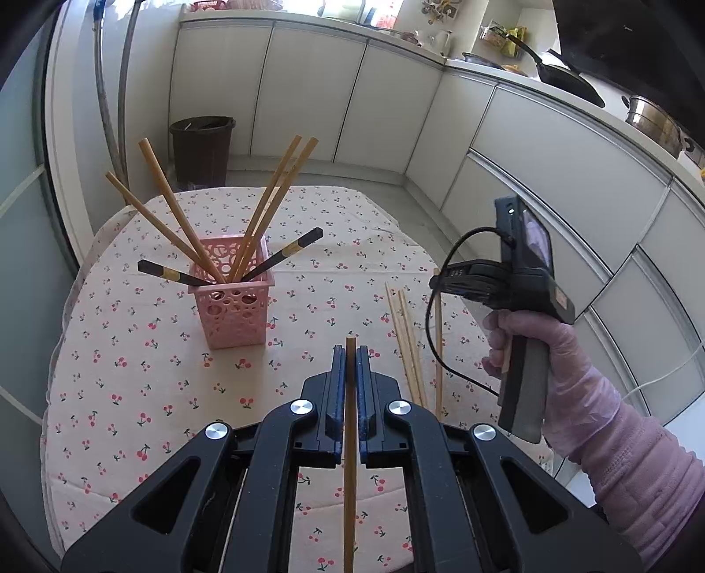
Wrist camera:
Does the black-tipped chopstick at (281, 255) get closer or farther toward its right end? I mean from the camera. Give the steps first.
Ends: right (322, 230); left (241, 281)
Axis, left to right (right, down, forward): [0.78, -0.31, -0.55]
Result: closer
